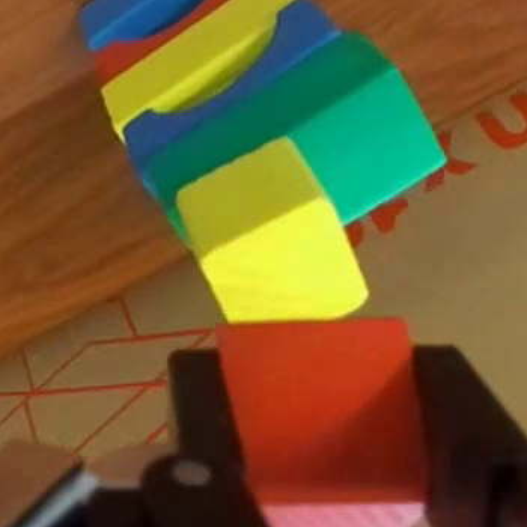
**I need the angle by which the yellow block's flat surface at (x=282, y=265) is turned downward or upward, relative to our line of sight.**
down by 28 degrees

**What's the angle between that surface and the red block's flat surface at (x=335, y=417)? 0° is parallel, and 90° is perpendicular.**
59 degrees

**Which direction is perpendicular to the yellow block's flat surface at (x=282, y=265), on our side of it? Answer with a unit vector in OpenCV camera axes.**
x=0.06, y=0.46, z=-0.88

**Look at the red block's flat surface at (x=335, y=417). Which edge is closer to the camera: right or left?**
left

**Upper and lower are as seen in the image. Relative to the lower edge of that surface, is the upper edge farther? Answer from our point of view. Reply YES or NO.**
YES

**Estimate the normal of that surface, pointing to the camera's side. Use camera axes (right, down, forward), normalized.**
x=0.12, y=-0.52, z=-0.84

